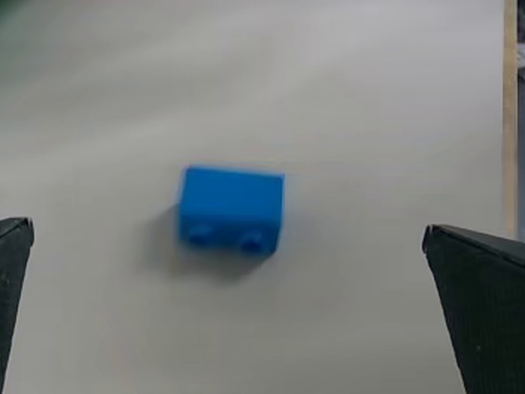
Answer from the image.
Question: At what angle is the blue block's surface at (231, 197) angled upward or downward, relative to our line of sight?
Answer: upward by 41 degrees

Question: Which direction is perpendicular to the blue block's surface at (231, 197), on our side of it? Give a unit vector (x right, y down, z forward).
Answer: (-0.01, -0.65, -0.76)

